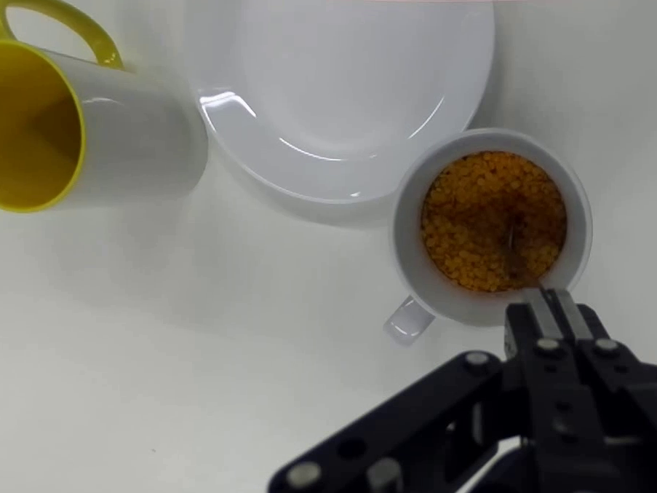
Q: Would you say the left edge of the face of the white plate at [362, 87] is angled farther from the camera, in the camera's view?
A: yes
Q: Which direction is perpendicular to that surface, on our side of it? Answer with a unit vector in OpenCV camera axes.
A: x=-0.36, y=0.13, z=-0.92
